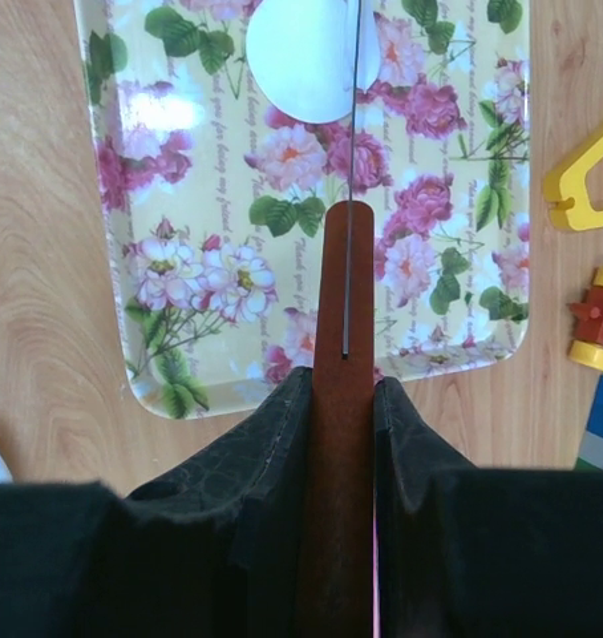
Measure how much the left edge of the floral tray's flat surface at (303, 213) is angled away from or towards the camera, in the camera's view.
16 deg towards.
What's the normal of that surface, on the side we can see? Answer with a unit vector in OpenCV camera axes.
[0.28, 0.18, -0.94]
